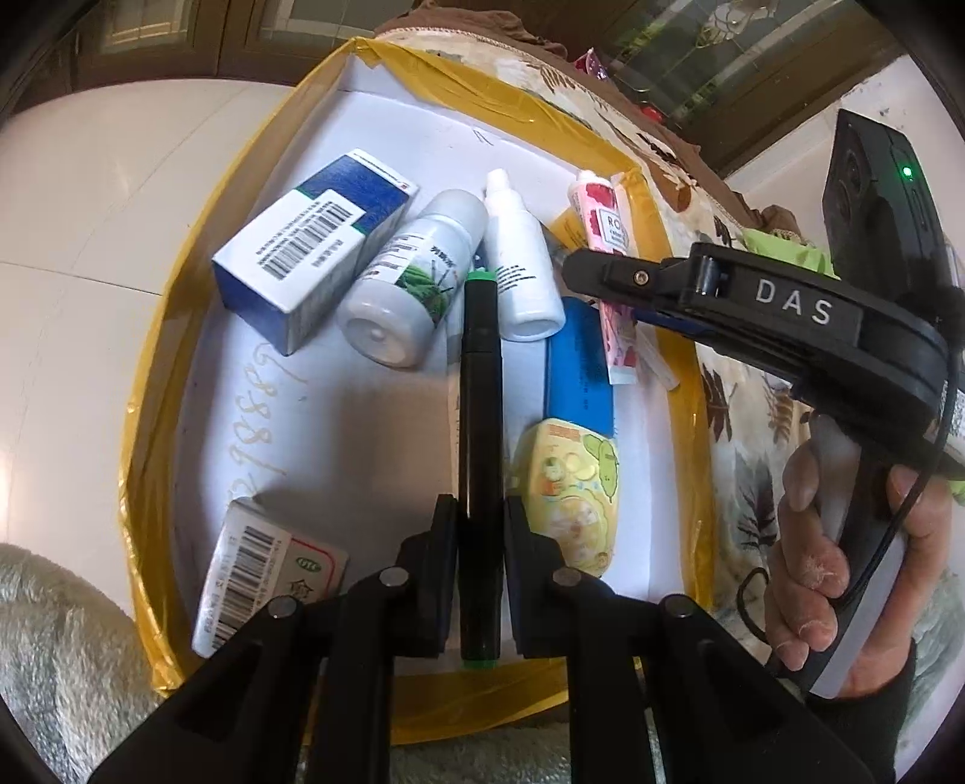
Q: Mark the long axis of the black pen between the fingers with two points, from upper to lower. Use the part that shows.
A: 481,269 and 481,665
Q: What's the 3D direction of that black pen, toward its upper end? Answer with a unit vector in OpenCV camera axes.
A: x=0.00, y=-0.96, z=0.29
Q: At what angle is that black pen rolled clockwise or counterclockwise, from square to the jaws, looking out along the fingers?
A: 0°.
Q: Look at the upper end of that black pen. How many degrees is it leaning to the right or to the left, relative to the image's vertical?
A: 0°.
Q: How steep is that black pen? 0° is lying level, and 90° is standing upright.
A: 1°.
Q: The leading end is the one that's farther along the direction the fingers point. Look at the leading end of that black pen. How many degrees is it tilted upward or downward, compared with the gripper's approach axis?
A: Up by 60°.
